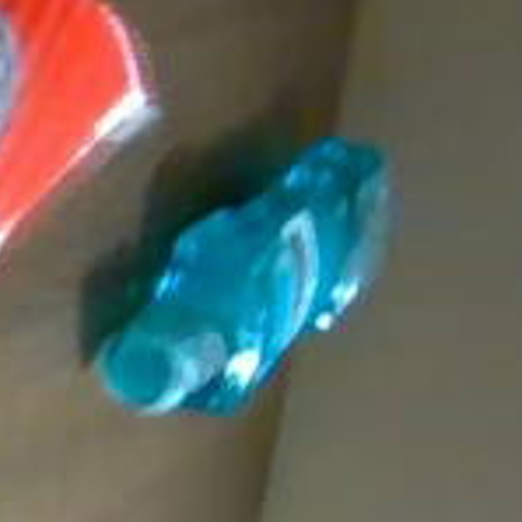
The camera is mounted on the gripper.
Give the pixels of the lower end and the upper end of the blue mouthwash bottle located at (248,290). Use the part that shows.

(130,409) and (381,157)

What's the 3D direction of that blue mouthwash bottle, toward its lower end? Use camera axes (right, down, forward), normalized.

(-0.41, 0.49, -0.77)

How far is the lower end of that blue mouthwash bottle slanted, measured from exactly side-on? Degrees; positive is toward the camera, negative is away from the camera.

50

